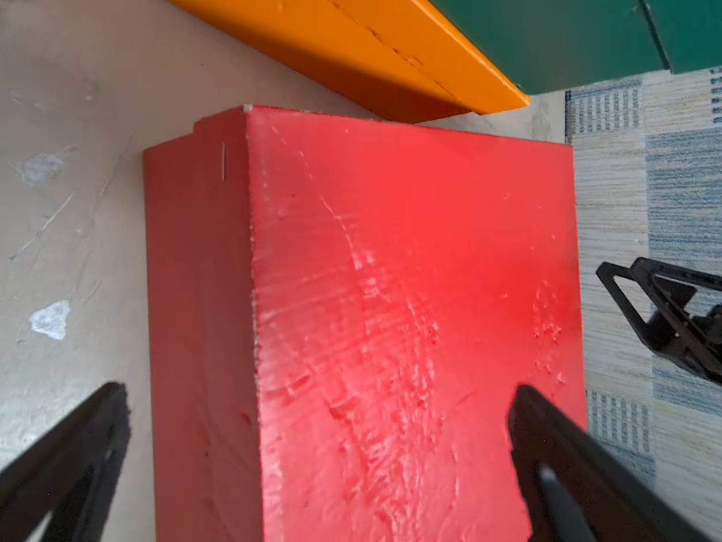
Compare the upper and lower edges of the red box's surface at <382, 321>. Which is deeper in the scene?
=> the lower edge
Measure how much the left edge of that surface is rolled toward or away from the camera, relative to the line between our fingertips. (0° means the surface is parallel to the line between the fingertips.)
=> 40 deg toward the camera
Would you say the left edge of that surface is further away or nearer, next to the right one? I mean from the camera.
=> nearer
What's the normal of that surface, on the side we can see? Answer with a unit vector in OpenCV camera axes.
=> [0.72, 0.10, -0.69]
